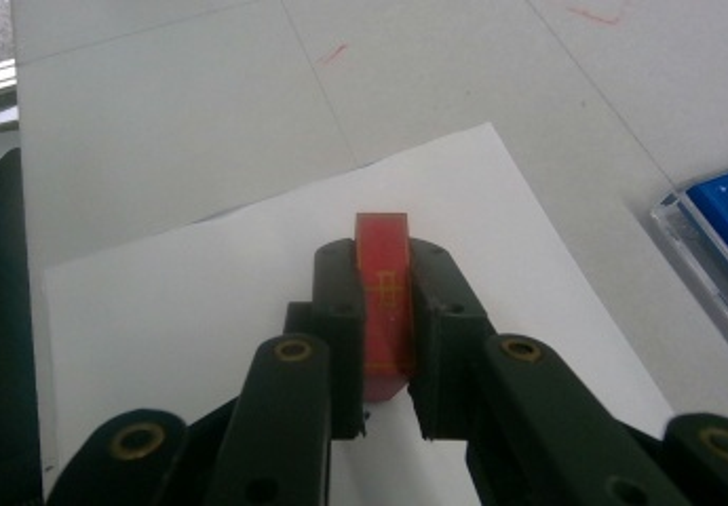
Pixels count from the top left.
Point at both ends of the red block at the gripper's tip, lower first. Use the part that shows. (394, 401) and (382, 213)
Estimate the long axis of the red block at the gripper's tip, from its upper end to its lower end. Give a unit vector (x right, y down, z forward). (0.04, 0.89, -0.46)
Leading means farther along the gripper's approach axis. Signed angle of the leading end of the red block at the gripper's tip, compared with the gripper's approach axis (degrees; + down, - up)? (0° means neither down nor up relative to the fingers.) -45
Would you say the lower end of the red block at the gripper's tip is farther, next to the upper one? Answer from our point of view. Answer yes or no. No
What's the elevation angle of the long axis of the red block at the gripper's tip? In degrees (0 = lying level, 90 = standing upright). 2 degrees
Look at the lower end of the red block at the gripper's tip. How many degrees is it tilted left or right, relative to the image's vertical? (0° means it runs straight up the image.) 4 degrees right
